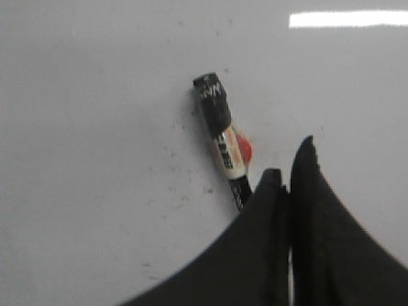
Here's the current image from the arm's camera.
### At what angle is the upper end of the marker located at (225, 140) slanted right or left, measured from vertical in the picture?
left by 18°

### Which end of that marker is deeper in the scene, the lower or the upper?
lower

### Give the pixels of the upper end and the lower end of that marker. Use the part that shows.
(204, 74) and (247, 207)

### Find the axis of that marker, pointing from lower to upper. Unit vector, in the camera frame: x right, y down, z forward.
[-0.31, -0.92, -0.25]

